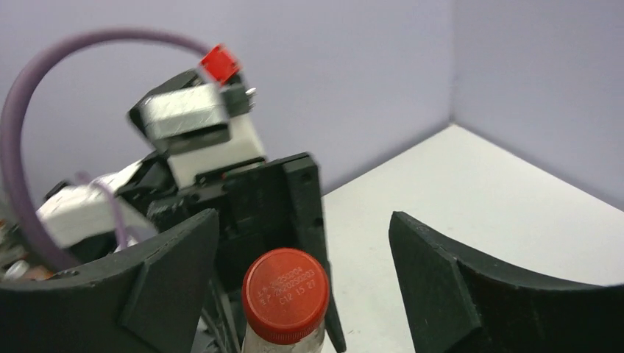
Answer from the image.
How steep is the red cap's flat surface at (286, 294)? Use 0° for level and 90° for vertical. 22°
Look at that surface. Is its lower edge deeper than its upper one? no
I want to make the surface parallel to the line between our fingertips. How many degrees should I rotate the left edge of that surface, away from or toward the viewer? turn it 2° away from the viewer
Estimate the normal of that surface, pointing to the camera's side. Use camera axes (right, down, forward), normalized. (0.05, -0.60, -0.80)
